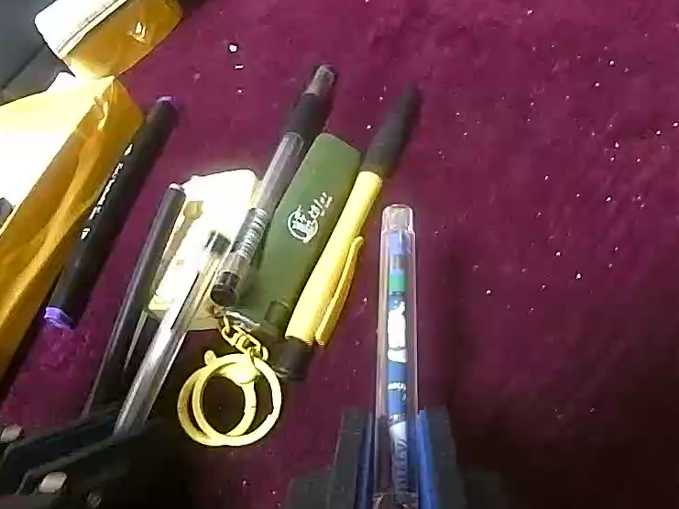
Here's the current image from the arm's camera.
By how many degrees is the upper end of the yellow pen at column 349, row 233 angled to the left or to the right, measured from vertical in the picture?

right by 23°

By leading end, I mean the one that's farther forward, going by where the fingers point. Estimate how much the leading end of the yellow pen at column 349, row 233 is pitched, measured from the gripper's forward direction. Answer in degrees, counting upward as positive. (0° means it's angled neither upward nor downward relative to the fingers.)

47

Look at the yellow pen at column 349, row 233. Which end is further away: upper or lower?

upper

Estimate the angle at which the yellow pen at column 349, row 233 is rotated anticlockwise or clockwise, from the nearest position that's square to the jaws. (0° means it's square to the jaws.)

clockwise by 23°

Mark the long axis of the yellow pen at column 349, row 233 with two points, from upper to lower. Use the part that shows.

column 412, row 87 and column 288, row 380

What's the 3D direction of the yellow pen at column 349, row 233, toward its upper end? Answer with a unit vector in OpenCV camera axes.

(0.35, -0.82, 0.45)

